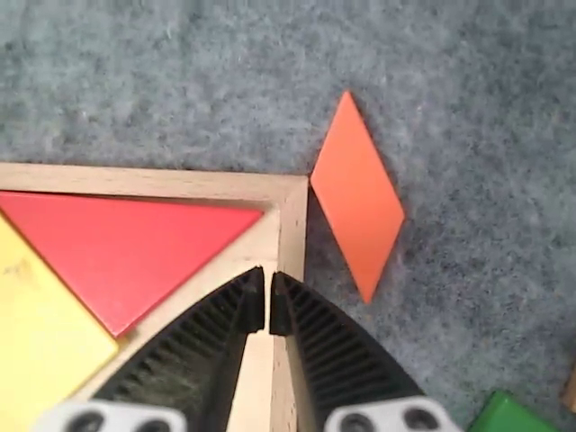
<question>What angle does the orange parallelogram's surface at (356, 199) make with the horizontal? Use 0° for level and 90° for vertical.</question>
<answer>2°</answer>
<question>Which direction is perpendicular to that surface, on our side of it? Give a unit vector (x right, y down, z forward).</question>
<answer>[0.03, 0.01, -1.00]</answer>
